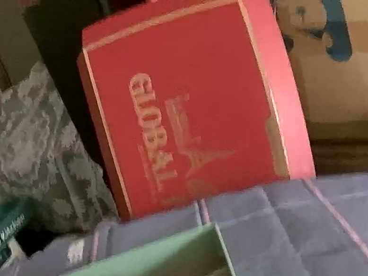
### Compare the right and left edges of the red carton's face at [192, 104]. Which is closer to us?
the right edge

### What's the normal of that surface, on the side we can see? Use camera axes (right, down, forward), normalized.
x=-0.25, y=0.04, z=-0.97

